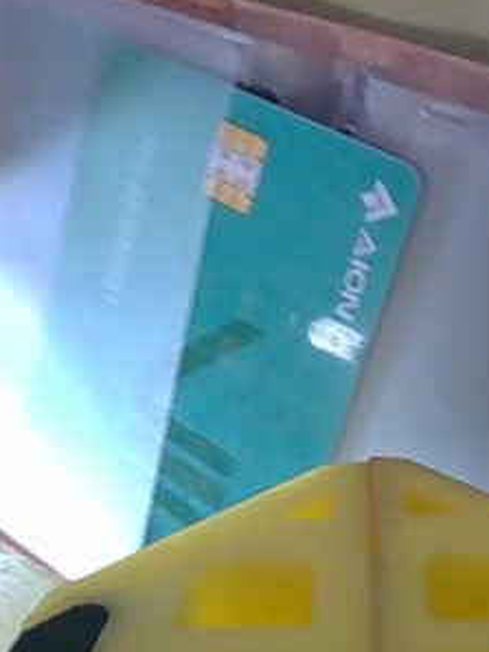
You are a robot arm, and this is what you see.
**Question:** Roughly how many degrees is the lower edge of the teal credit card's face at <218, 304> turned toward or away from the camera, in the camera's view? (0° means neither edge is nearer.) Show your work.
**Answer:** Normal (right, down, forward): [-0.56, 0.24, -0.79]
Result: away by 15°

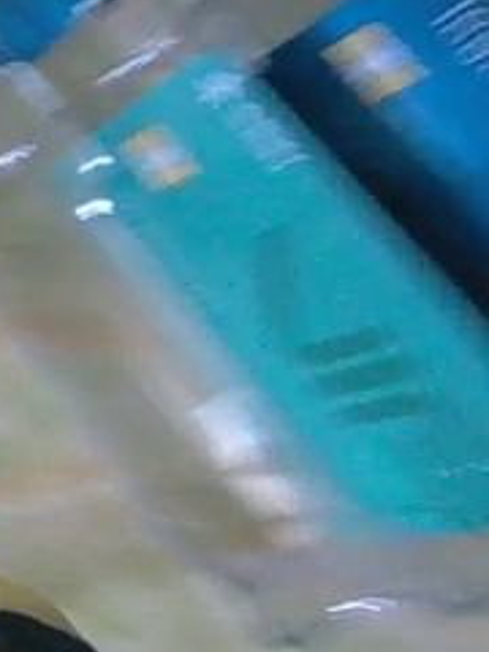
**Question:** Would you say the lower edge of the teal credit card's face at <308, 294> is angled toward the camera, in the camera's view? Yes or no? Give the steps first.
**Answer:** Normal (right, down, forward): [-0.53, 0.50, -0.68]
Result: no

